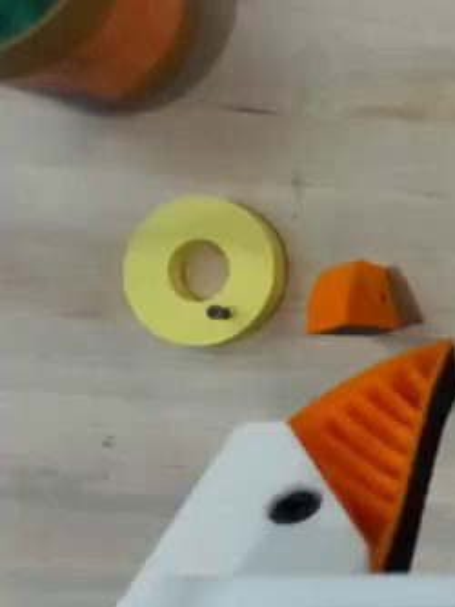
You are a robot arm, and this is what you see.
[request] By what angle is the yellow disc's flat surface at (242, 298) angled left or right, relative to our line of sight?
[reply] 28 degrees left
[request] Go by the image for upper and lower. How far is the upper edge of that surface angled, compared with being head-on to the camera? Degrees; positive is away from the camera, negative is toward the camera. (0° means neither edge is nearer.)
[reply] 4
